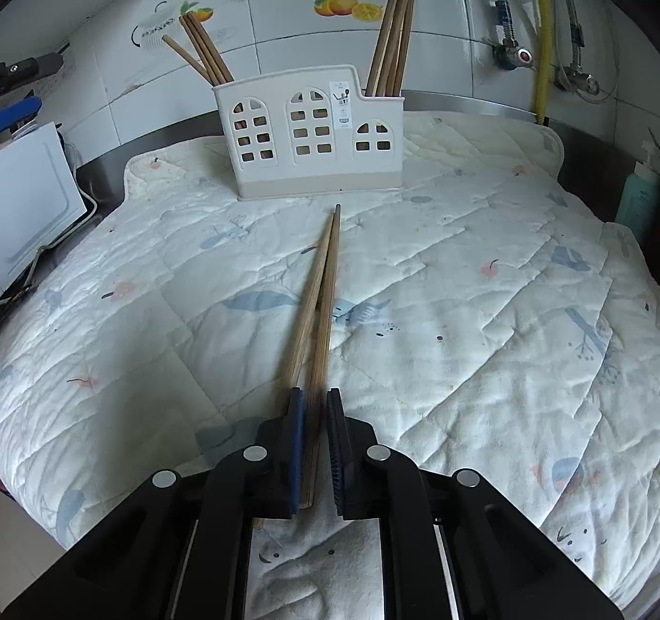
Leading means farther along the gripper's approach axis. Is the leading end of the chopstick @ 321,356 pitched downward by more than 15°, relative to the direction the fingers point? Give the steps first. Ends: upper 337,204; lower 303,507
Axis, lower to upper (right, down, forward): (0.07, -0.70, 0.71)
Fingers: (-0.06, -0.21, 0.98)
Result: No
